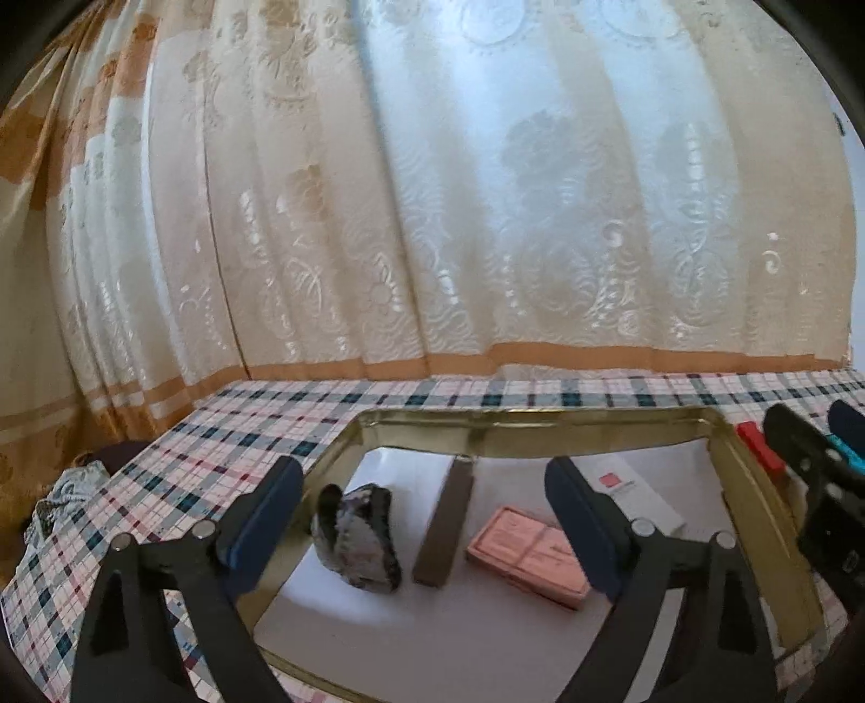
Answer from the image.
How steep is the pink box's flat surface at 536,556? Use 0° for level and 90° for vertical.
4°
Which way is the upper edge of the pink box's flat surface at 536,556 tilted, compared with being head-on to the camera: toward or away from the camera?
Away
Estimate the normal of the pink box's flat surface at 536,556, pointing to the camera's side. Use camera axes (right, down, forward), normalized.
[-0.17, -0.91, -0.38]
